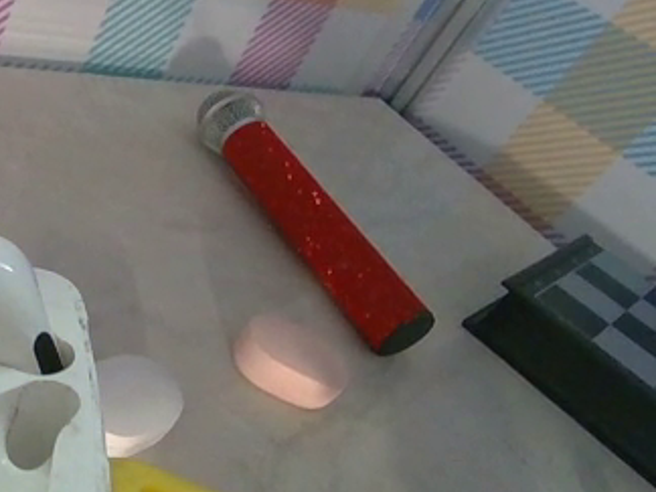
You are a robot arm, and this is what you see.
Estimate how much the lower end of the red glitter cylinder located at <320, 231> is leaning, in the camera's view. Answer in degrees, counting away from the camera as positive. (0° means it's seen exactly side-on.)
-27
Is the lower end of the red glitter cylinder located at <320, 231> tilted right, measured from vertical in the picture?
yes
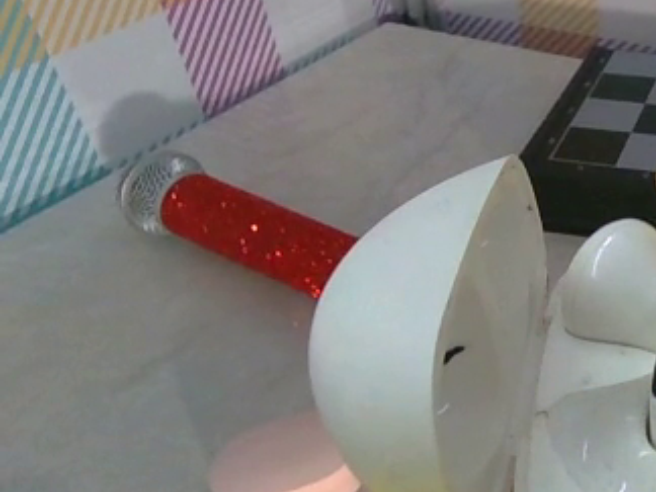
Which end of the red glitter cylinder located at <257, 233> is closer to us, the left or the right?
right
